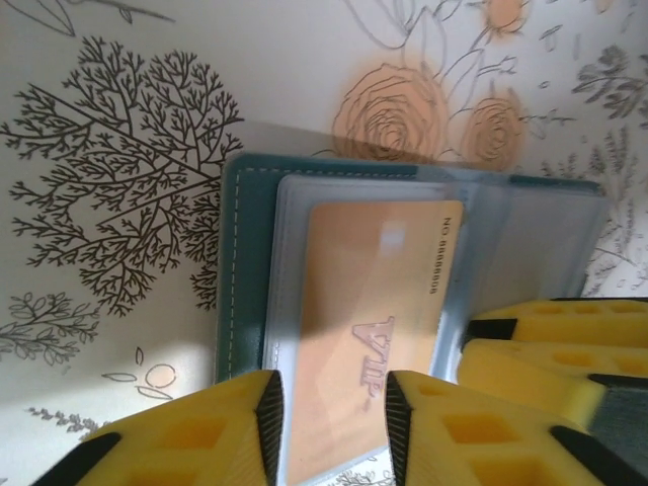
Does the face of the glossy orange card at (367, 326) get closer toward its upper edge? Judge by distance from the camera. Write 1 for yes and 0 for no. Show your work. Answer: Normal (right, down, forward): (0.50, 0.29, -0.82)
Result: 1
